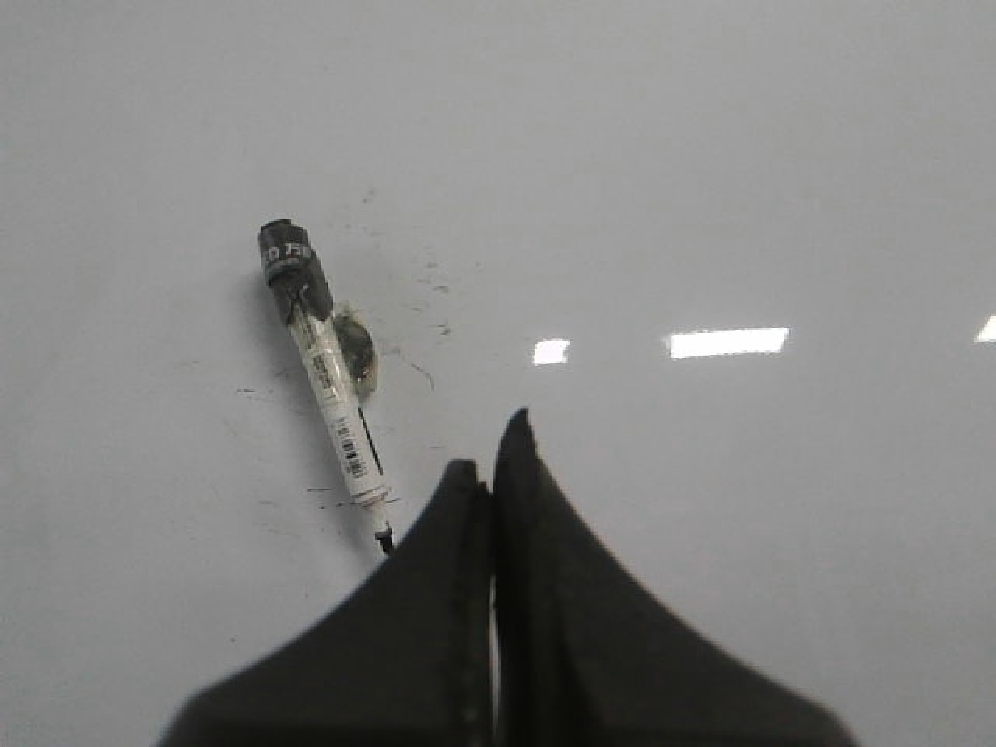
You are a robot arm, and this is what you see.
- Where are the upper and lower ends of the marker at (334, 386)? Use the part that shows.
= (275, 220) and (391, 551)
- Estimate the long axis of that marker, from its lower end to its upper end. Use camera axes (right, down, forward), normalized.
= x=-0.33, y=-0.94, z=-0.02
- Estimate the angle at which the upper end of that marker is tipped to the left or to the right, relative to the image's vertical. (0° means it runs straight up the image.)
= 19 degrees left.
